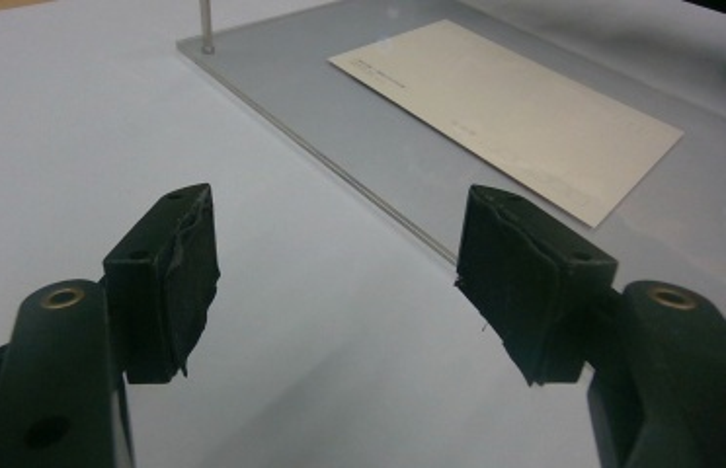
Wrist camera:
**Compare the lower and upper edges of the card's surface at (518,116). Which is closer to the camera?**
the lower edge

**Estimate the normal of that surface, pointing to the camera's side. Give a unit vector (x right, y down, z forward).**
[0.17, -0.66, -0.73]

